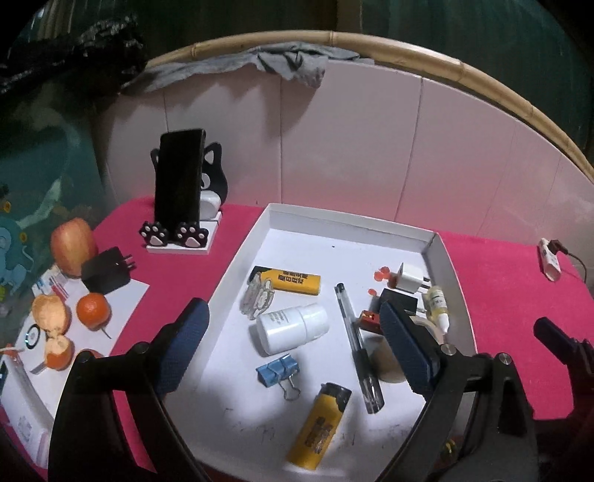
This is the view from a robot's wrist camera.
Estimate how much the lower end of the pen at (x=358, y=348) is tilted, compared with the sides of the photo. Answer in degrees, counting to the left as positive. -16
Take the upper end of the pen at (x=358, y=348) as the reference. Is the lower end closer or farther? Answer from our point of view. closer
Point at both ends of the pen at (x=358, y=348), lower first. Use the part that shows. (x=376, y=413) and (x=338, y=283)
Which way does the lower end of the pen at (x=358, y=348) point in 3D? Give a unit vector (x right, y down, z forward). x=0.12, y=0.61, z=-0.78
